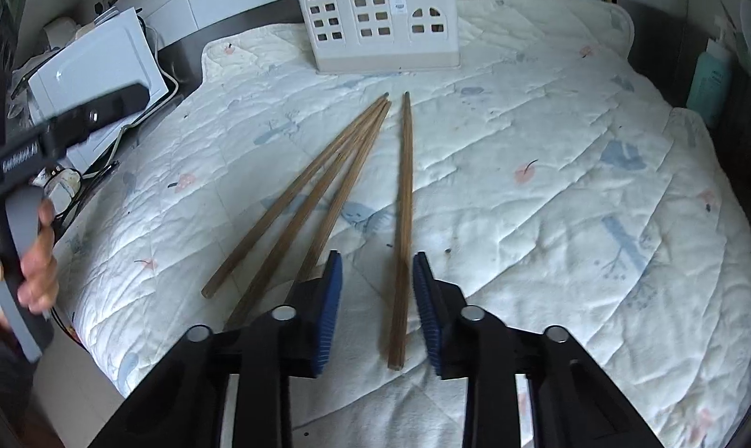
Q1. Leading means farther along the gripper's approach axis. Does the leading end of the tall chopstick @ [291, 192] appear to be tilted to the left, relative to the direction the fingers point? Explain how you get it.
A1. Ends: upper [387, 93]; lower [203, 296]
Axis, lower to upper (right, down, forward): (0.49, -0.74, 0.47)
Fingers: (0.00, -0.38, 0.93)
Result: No.

